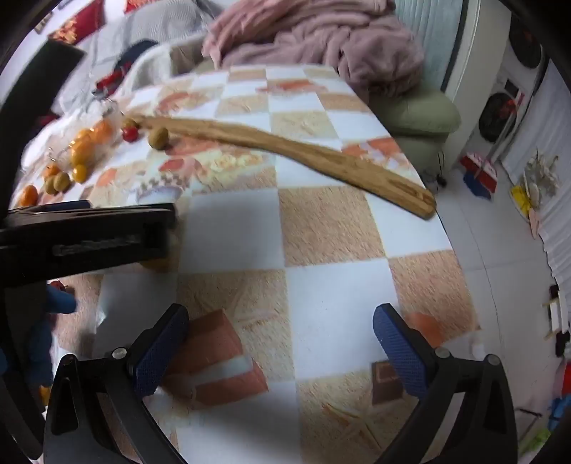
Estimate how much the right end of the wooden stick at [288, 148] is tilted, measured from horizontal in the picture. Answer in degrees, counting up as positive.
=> -16
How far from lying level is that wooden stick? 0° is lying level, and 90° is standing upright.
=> 0 deg.
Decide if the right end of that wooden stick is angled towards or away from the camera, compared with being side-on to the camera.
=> Towards.
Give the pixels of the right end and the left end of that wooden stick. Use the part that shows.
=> [436, 209] and [132, 120]
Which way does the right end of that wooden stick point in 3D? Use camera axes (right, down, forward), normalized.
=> [0.89, 0.39, -0.24]
